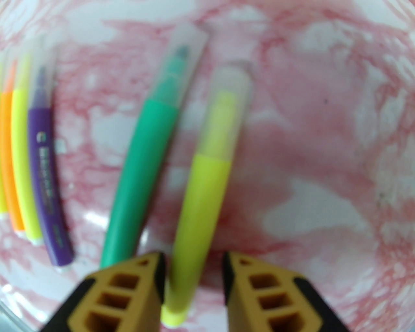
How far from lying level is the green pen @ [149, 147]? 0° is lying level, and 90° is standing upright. 7°
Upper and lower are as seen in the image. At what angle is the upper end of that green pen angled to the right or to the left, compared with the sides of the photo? right by 19°
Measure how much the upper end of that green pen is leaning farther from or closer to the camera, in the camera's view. closer by 1°
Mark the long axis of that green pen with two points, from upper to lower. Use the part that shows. [197, 26] and [113, 271]
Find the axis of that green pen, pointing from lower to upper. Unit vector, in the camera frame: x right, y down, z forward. (0.33, -0.95, 0.00)
